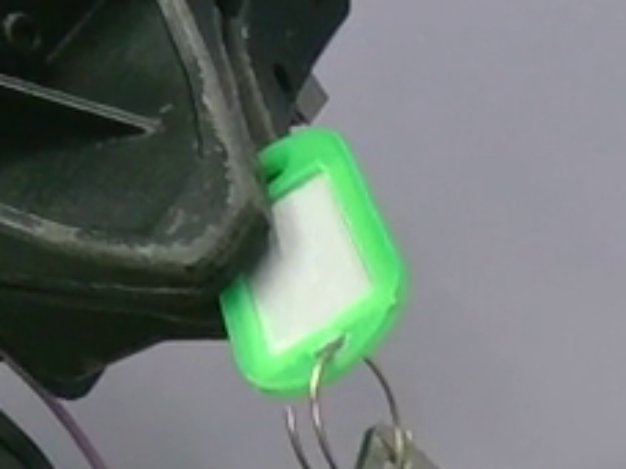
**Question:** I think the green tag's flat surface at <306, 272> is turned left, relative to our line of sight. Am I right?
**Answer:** Yes.

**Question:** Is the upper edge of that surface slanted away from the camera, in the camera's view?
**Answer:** Yes.

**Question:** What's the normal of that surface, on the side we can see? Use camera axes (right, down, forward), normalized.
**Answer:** (-0.58, -0.64, -0.50)

